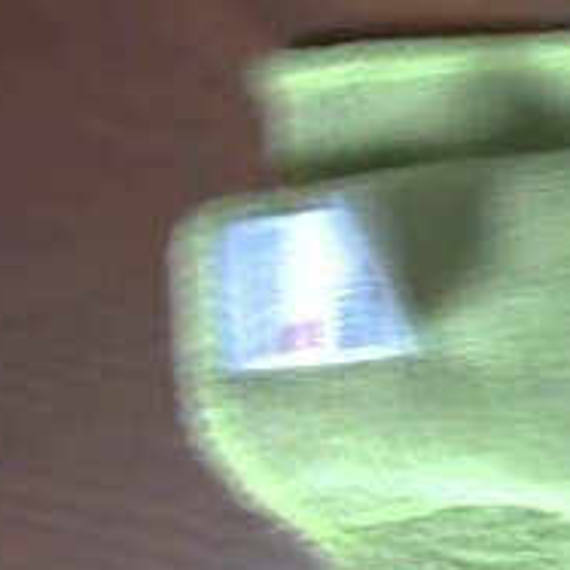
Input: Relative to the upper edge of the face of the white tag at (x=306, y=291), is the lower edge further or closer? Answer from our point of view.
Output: Further
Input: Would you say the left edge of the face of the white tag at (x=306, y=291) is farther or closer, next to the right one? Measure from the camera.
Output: Farther
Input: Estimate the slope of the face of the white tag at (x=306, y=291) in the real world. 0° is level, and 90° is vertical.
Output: 5°
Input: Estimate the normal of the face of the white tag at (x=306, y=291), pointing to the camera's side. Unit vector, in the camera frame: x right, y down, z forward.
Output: (-0.49, 0.12, -0.86)
